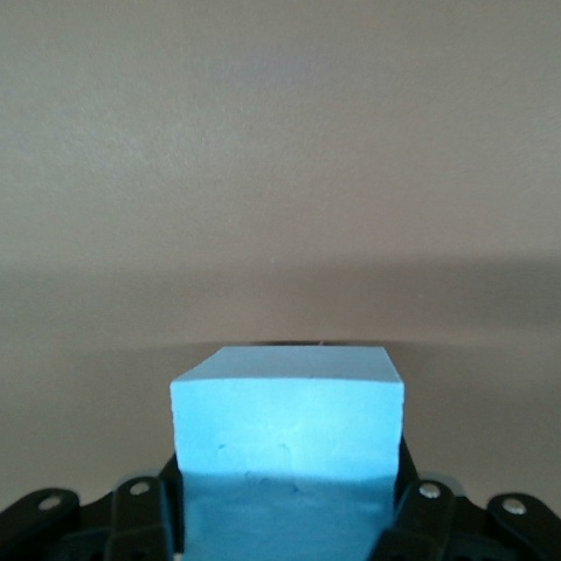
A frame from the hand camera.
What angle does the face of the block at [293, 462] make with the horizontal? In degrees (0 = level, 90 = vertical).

7 deg

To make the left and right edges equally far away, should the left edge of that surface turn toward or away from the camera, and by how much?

Turn it 4 deg toward the camera

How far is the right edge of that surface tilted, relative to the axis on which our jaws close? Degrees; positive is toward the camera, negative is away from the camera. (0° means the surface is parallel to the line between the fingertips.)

0

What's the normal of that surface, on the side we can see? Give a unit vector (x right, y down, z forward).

(-0.10, 0.04, -0.99)

